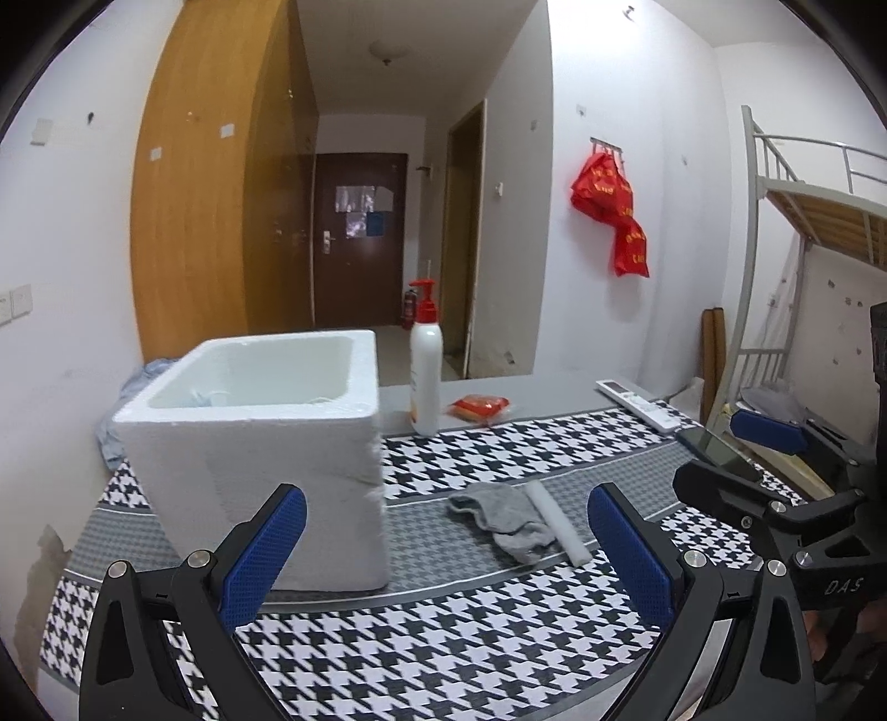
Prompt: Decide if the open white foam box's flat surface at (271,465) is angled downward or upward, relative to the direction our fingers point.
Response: down

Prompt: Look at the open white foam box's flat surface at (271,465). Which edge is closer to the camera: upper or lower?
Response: upper

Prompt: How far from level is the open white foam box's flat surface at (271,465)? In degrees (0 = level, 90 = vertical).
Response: 89°

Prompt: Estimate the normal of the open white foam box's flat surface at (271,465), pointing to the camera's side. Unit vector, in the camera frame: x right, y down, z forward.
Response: x=0.22, y=0.33, z=-0.92

